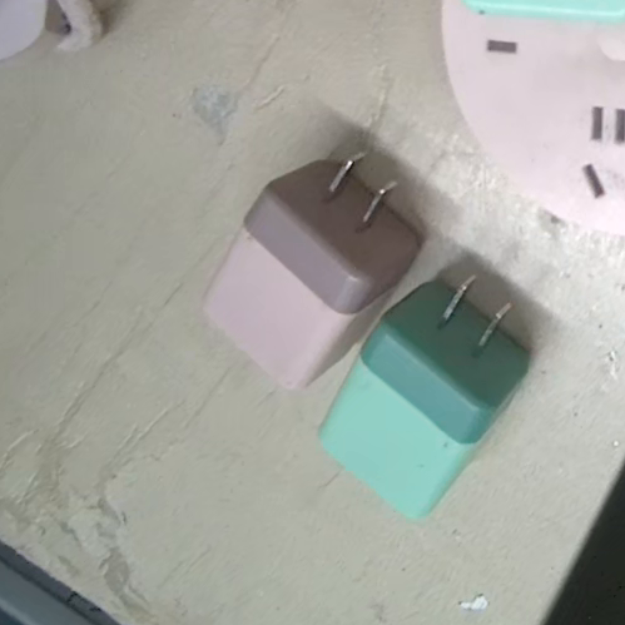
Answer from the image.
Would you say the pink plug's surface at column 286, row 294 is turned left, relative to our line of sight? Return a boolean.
True
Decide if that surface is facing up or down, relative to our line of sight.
Down.
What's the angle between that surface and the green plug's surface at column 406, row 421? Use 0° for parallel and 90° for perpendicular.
1°.
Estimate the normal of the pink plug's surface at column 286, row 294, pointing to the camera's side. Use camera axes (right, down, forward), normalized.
(-0.61, 0.40, -0.68)
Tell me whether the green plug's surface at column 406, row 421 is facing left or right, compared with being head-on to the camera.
Left.
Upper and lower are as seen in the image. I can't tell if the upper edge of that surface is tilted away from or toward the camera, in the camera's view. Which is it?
Toward.
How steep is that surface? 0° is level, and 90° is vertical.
1°.
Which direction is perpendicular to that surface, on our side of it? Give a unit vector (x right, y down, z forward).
(-0.61, 0.39, -0.69)
